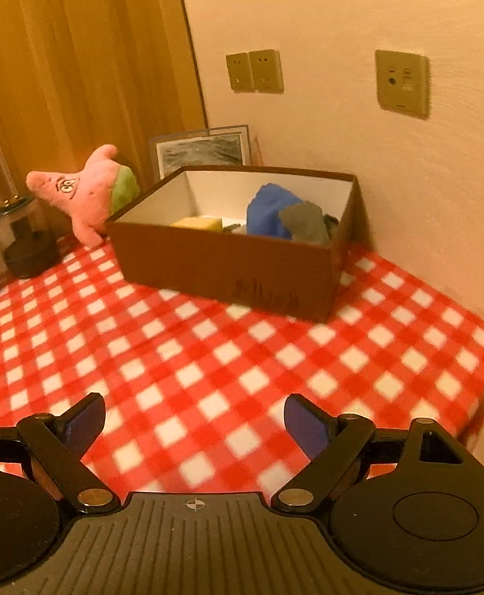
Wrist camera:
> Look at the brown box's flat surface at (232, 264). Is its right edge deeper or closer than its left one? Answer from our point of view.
Closer
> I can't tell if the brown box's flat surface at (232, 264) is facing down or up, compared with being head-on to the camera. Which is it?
Down
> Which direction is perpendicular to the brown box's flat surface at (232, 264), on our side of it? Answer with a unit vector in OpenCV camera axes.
(-0.41, 0.63, -0.66)
